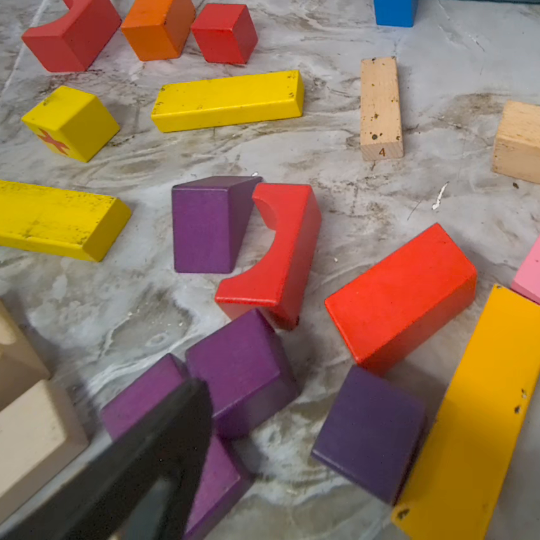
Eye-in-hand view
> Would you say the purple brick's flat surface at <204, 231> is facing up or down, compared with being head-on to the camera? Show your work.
Normal (right, down, forward): [-0.34, 0.31, -0.89]
Result: down
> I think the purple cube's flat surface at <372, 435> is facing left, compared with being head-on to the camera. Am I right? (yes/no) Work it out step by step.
Normal (right, down, forward): [-0.34, -0.39, -0.86]
Result: yes
